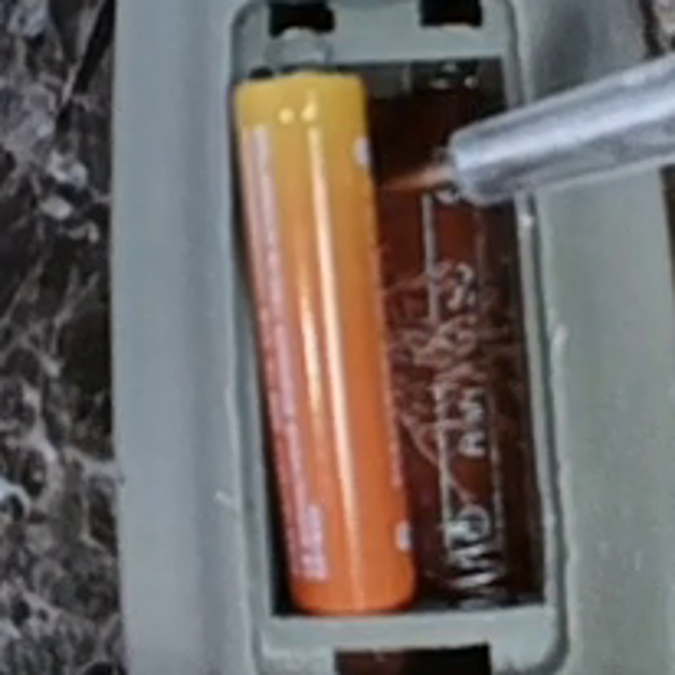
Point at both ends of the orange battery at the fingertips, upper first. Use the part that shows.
(292,74) and (357,614)
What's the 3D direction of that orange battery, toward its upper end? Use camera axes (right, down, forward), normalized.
[-0.12, -0.99, 0.03]
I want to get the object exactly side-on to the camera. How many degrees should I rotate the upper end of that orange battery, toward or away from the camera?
Turn it 2 degrees toward the camera
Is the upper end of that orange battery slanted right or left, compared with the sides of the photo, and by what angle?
7 degrees left
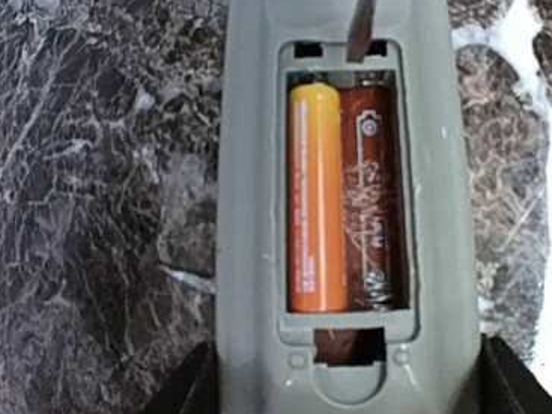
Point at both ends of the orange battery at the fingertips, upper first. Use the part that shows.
(314,83) and (318,312)
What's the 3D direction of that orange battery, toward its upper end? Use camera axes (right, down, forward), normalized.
[0.01, -0.99, 0.14]
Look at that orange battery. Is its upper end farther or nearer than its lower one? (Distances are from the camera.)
Farther
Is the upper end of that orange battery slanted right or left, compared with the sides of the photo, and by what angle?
1 degree left
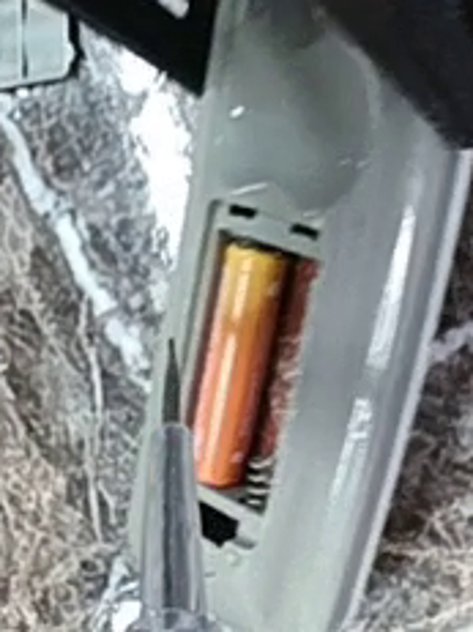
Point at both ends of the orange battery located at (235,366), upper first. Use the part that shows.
(255,245) and (214,487)
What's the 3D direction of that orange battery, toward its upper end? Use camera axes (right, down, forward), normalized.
[0.16, -0.96, -0.23]
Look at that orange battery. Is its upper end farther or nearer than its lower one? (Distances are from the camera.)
Nearer
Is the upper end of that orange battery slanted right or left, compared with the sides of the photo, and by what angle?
10 degrees right
